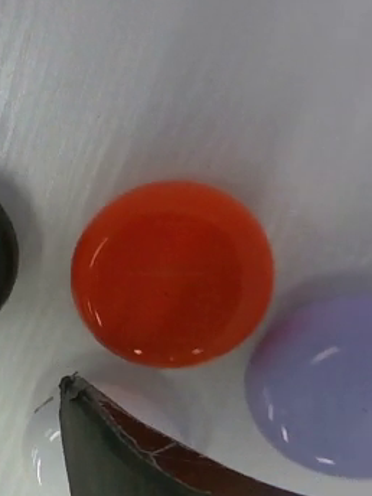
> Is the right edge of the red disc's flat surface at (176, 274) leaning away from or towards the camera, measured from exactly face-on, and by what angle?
1° away.
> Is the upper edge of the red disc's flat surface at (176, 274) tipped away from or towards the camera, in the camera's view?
Towards.
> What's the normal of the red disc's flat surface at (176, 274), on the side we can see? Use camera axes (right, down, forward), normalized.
x=0.03, y=0.23, z=-0.97
